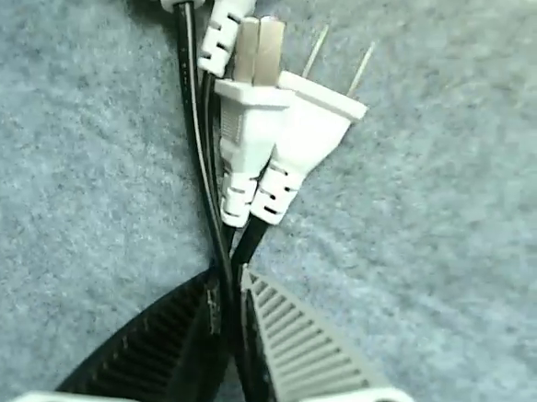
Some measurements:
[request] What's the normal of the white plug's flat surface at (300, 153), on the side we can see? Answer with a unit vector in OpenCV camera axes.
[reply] [-0.17, 0.25, -0.95]
